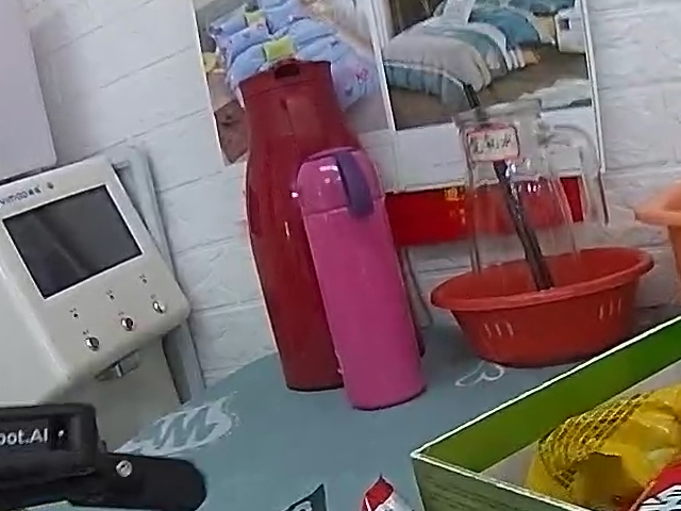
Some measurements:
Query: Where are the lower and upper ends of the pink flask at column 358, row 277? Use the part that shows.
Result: column 388, row 406 and column 330, row 149
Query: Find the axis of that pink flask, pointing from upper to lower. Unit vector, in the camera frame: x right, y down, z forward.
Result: x=0.23, y=0.96, z=0.15
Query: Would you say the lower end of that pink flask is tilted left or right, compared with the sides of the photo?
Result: right
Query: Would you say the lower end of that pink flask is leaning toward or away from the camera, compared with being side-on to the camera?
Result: away
